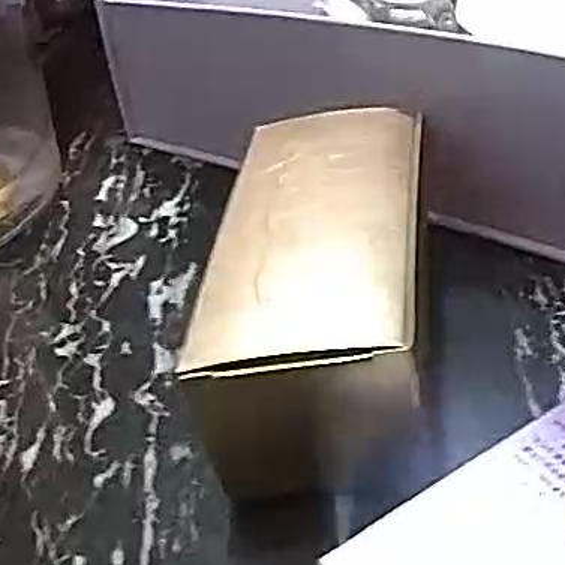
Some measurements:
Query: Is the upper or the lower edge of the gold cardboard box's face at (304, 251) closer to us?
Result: the lower edge
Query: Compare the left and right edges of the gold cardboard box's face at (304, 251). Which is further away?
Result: the left edge
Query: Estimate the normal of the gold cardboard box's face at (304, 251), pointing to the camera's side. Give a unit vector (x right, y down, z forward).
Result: x=-0.20, y=-0.80, z=-0.56
